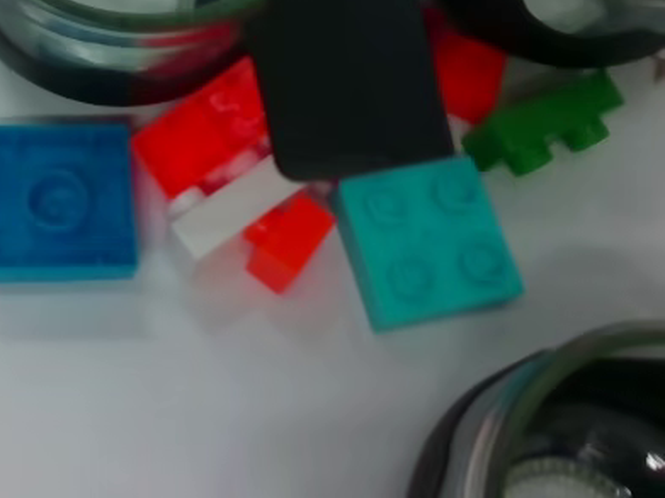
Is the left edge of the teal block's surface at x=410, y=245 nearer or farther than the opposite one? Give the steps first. Normal (right, down, forward): (0.24, -0.15, -0.96)
Result: Nearer.
